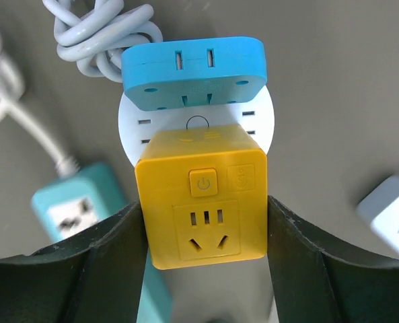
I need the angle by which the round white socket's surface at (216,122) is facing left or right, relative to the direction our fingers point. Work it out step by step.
Normal (right, down, forward): x=-0.03, y=0.24, z=-0.97
Fingers: x=0.04, y=-0.76, z=0.65
Result: 1° right.
